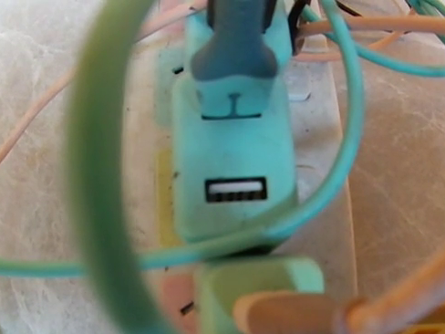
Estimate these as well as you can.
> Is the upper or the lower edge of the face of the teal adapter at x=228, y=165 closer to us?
The lower edge
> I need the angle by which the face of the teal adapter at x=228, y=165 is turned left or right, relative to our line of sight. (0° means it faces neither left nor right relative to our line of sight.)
Right by 1 degree
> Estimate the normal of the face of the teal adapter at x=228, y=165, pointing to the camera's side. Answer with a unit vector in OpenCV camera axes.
x=0.00, y=-0.25, z=-0.97
